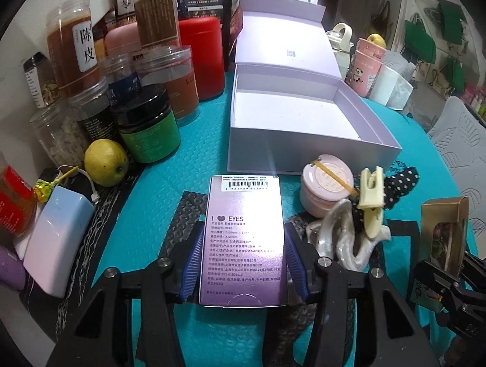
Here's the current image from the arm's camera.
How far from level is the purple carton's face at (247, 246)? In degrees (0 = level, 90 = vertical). 6 degrees
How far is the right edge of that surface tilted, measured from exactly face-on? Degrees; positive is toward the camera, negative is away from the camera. -4
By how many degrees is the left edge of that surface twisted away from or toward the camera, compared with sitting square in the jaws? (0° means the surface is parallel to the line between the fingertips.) Toward by 2 degrees
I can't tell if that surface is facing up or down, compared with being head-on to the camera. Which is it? Up
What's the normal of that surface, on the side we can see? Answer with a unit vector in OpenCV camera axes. [0.05, -0.54, -0.84]
